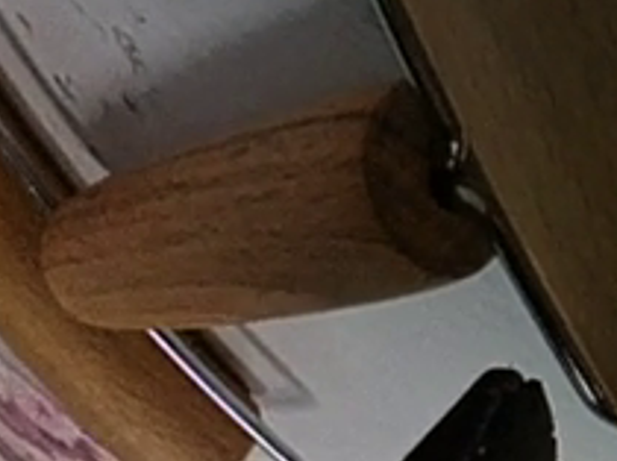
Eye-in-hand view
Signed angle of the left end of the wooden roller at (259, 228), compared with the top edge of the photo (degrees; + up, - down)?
-16
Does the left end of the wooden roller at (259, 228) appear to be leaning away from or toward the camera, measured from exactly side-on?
away
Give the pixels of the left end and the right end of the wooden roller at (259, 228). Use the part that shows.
(47, 284) and (468, 166)
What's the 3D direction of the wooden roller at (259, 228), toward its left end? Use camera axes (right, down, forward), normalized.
[-0.61, 0.18, 0.77]
